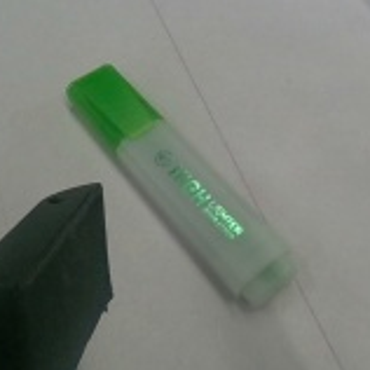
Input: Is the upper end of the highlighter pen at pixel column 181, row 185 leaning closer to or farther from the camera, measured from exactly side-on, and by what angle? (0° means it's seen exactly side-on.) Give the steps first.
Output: Ends: upper column 80, row 74; lower column 278, row 292
Axis, lower to upper (right, down, forward): x=-0.60, y=-0.67, z=0.44
Result: 28 deg farther from the camera
